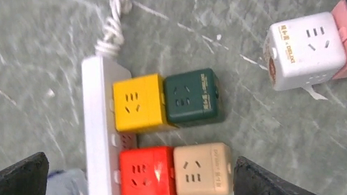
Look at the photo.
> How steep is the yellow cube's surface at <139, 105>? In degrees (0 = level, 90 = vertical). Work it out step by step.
Normal (right, down, forward): [-0.32, -0.20, -0.93]
Up: [-0.23, -0.23, -0.95]
Result: 6 deg
